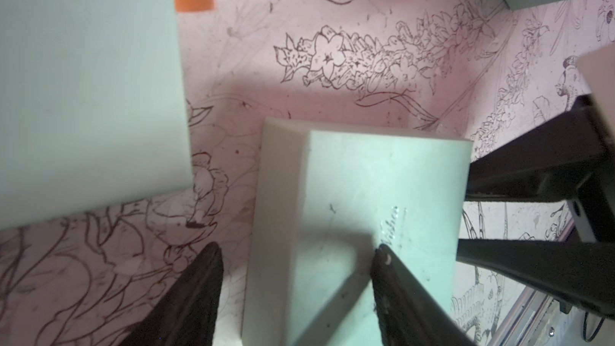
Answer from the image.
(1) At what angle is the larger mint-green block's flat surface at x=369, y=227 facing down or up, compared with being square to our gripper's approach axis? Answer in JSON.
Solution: {"direction": "up", "degrees": 20}
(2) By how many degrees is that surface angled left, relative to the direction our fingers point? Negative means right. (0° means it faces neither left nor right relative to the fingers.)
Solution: -29
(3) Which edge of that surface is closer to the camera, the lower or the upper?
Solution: The upper edge
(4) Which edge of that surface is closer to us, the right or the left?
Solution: The left edge
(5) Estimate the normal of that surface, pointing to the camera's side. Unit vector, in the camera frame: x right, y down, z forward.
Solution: (0.50, 0.28, -0.82)
